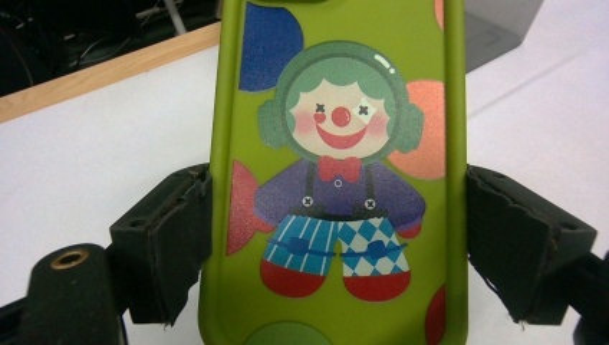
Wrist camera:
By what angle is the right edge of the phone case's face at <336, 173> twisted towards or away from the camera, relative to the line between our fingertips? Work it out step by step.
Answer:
Normal (right, down, forward): x=0.01, y=-0.11, z=-0.99
Line between the fingertips: x=1.00, y=0.01, z=0.00
Result: Away by 1 degree.
